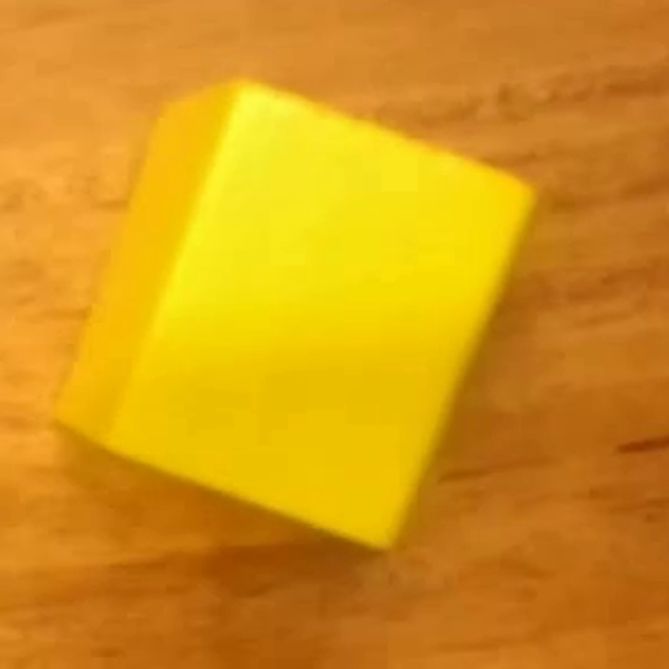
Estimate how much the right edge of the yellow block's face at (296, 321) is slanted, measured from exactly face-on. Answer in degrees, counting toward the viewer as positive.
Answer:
-8
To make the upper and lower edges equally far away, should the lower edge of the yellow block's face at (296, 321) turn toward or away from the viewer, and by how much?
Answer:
0°
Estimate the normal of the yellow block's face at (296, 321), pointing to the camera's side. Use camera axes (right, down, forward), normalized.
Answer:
x=0.15, y=0.00, z=-0.99
